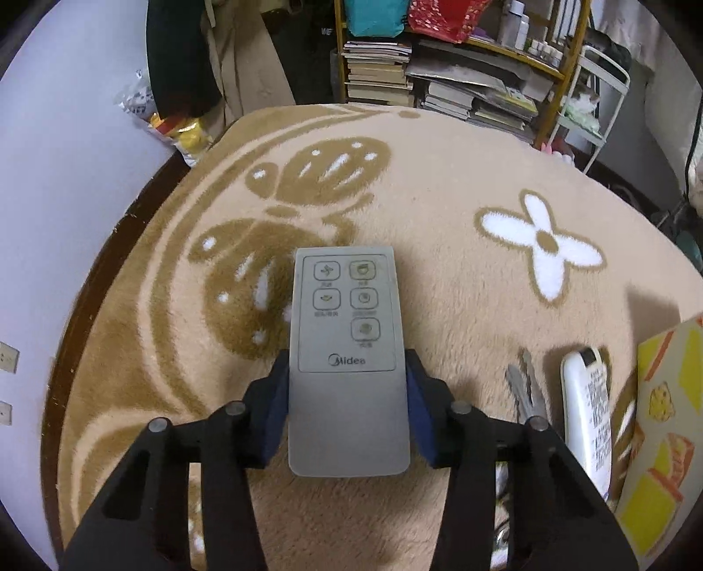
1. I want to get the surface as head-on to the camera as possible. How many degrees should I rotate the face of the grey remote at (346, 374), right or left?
Turn it 2 degrees right.
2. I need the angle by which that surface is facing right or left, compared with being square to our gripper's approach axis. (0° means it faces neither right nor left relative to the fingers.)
4 degrees left.
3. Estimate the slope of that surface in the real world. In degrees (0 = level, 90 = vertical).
5 degrees.
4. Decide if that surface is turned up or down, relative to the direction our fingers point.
Up.
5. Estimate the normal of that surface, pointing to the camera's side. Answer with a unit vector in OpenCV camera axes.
x=-0.03, y=-0.42, z=-0.91
